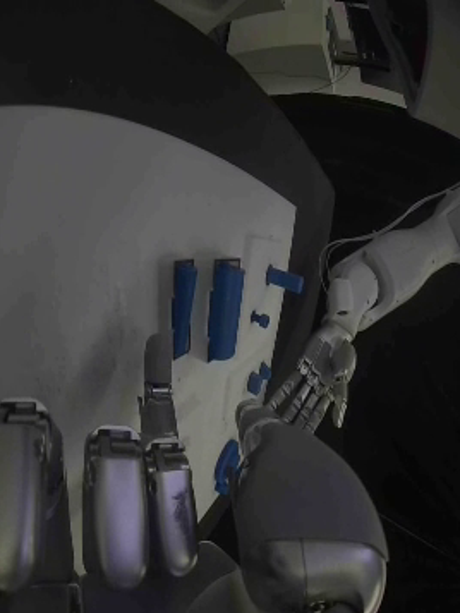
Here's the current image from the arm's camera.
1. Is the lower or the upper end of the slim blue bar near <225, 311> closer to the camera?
upper
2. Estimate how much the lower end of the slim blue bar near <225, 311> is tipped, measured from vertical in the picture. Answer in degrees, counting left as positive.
6
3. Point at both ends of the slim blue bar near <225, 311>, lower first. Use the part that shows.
<220, 361> and <229, 260>
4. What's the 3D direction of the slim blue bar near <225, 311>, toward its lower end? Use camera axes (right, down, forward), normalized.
[-0.12, 0.96, 0.25]
